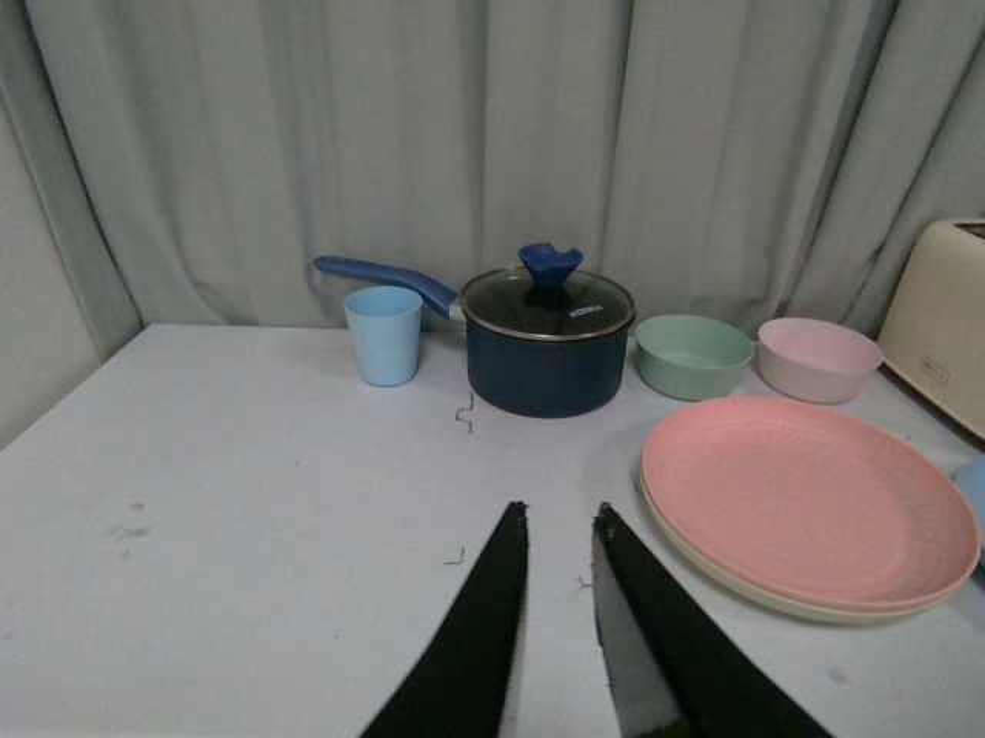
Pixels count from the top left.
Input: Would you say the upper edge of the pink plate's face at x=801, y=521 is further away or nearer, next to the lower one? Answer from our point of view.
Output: Further away.
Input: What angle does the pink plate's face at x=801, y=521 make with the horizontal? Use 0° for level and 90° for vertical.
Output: 0°.
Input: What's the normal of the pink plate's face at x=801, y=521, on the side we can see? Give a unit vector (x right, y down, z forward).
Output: x=-0.01, y=-0.87, z=-0.50
